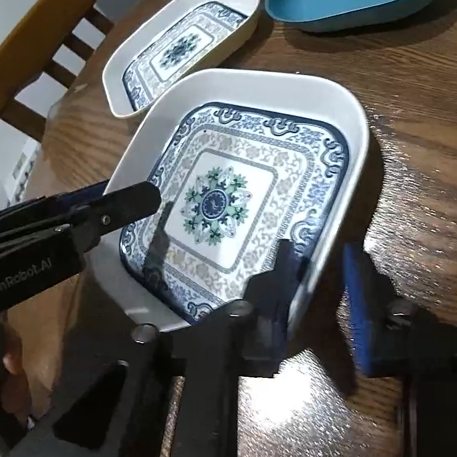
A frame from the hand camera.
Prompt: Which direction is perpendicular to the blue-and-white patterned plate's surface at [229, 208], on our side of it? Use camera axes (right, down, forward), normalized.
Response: (-0.49, -0.26, -0.83)

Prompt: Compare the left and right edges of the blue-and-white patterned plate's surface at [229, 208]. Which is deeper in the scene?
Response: Left.

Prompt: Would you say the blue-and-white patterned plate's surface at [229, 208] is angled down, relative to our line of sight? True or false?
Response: False.

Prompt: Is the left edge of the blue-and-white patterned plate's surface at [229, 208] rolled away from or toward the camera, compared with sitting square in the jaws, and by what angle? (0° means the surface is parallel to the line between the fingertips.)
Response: Away by 15 degrees.

